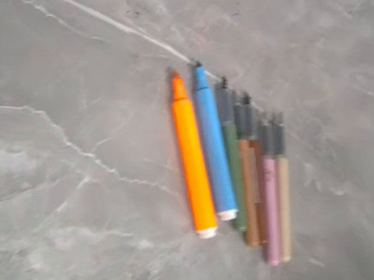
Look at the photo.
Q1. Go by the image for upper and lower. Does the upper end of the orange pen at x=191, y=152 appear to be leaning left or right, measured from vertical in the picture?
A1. Left

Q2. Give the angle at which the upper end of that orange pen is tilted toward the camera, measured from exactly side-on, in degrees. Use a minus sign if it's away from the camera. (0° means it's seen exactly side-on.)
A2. -10

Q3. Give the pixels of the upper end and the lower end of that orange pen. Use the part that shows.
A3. x=175, y=72 and x=208, y=237

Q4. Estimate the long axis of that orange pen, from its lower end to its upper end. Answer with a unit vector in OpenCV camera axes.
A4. x=-0.21, y=-0.96, z=0.19

